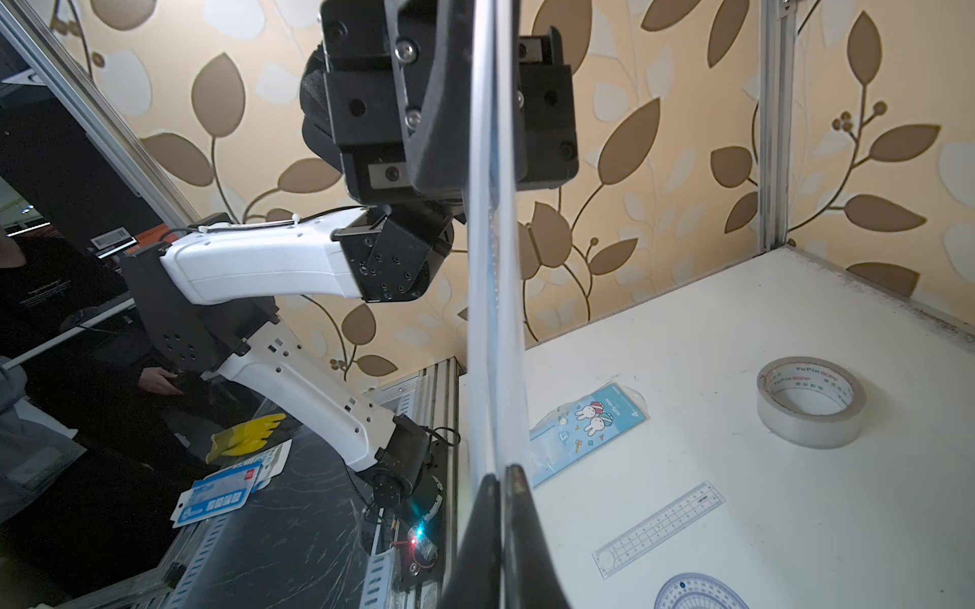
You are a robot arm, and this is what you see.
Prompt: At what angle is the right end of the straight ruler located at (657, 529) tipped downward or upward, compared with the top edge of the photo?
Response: 33 deg up.

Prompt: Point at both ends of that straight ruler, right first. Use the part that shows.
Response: (716, 489) and (598, 567)

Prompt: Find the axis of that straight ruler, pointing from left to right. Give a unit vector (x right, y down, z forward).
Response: x=0.88, y=-0.46, z=0.06

